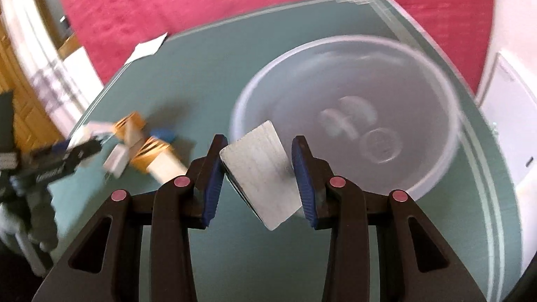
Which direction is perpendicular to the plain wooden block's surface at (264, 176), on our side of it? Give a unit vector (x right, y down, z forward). [0.40, 0.14, -0.91]
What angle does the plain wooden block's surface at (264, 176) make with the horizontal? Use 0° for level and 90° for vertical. 57 degrees.
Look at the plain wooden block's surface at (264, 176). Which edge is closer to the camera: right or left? The left edge.
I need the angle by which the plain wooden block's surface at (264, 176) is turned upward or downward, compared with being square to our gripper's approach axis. Upward by 24 degrees.
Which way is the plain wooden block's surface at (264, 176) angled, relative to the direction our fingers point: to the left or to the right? To the right.
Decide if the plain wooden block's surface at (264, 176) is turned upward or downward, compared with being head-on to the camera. Downward.
